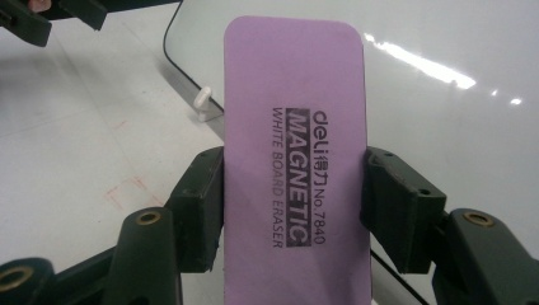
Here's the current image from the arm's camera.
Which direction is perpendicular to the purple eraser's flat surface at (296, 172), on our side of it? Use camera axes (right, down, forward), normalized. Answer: (0.10, -0.04, -0.99)
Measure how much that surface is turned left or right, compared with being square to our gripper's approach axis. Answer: Right by 6°.
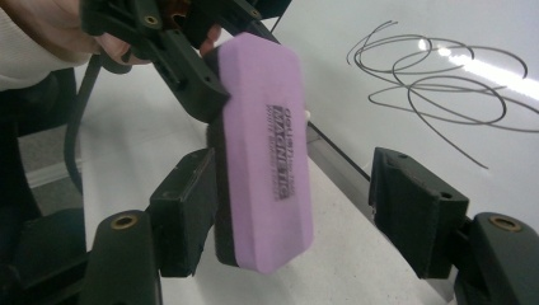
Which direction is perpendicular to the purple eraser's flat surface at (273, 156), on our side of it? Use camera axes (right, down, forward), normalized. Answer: (0.68, -0.09, -0.73)
